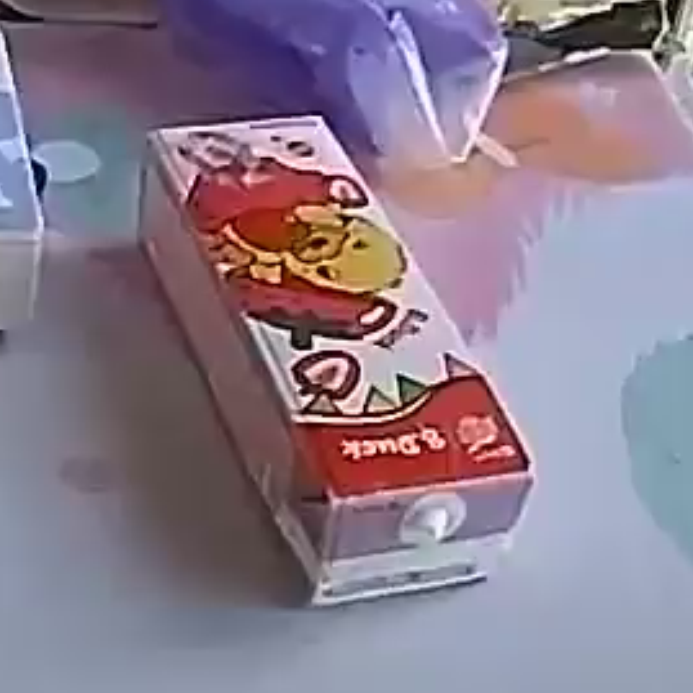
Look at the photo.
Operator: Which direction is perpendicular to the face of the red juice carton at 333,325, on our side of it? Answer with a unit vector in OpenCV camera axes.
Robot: (0.16, -0.73, -0.66)
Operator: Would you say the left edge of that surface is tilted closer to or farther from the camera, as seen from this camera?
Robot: closer to the camera
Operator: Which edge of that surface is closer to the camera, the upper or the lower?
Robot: the lower edge
